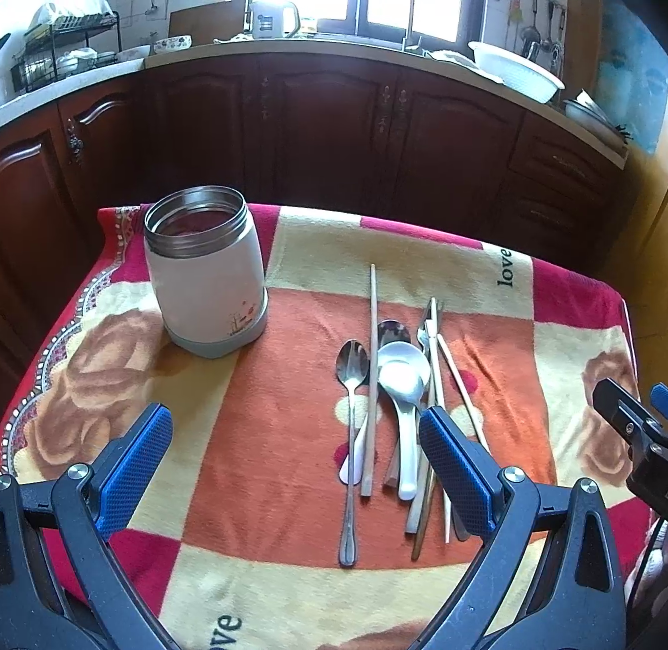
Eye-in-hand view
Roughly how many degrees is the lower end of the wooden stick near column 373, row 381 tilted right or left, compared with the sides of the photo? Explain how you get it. Ends: lower column 365, row 496; upper column 372, row 264
Result: 2 degrees left
